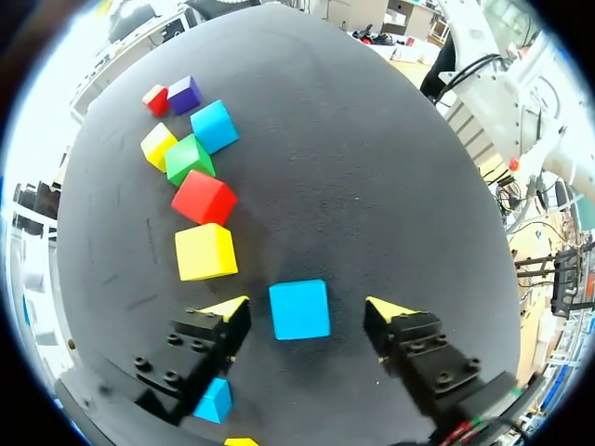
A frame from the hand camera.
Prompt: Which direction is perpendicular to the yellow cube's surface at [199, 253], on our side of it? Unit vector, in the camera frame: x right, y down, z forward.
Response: (-0.05, -0.24, -0.97)

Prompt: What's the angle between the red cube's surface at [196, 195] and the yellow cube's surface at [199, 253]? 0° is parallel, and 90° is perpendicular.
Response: 1 deg

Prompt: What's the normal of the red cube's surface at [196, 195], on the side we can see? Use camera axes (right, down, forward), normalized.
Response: (-0.05, -0.23, -0.97)

